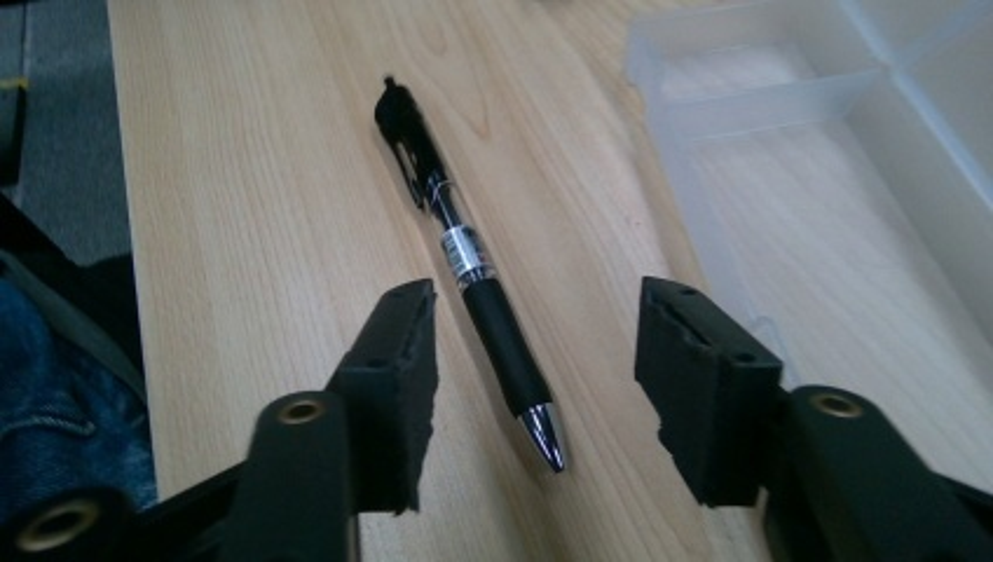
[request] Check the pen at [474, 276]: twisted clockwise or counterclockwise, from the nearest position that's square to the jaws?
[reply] counterclockwise
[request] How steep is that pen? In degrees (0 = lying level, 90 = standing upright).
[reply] 0 deg
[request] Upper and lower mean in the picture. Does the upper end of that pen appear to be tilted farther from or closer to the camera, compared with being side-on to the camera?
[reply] farther from the camera
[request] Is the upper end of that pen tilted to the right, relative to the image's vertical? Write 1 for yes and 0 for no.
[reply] 0
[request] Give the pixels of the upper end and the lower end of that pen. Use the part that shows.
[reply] [386, 78] and [561, 471]
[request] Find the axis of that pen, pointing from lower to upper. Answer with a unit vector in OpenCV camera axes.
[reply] [-0.38, -0.82, 0.44]
